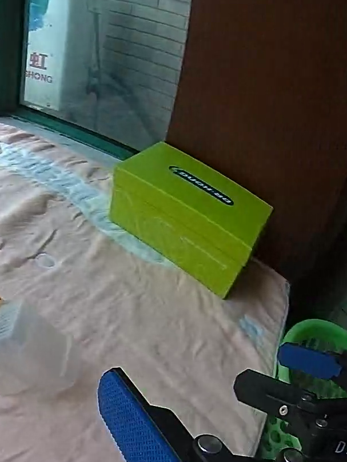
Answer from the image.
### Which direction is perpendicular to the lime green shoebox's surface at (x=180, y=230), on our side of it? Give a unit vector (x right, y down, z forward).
[-0.46, 0.39, -0.80]

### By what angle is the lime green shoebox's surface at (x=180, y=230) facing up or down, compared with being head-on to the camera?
Down by 26°.

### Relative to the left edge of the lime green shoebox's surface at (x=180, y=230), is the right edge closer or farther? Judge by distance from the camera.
Closer.

